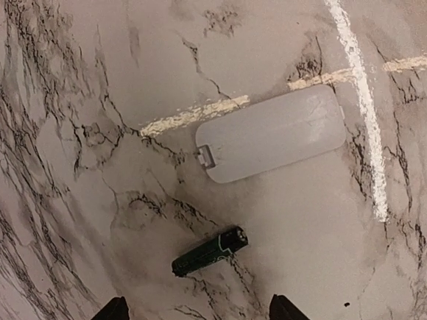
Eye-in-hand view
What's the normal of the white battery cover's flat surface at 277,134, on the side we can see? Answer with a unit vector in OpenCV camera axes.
x=-0.11, y=0.21, z=-0.97
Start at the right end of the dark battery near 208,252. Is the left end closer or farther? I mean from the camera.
farther
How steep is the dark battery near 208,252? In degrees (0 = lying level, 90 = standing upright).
1°
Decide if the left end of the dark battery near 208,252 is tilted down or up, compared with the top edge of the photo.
down
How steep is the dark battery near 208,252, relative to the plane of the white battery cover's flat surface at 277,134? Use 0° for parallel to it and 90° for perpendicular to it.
4°
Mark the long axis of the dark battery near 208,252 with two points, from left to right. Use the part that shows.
172,270 and 245,232
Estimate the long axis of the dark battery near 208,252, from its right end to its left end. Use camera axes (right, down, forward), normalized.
x=-0.78, y=0.56, z=0.29
